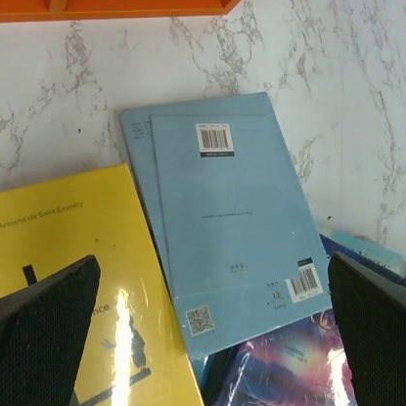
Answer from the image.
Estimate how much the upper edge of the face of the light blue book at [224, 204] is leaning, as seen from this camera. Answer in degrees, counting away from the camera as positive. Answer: 17
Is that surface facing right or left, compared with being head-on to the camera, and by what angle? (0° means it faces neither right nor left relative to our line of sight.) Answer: 20° right
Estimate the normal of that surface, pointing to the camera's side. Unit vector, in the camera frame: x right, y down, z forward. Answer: [0.28, -0.28, -0.92]
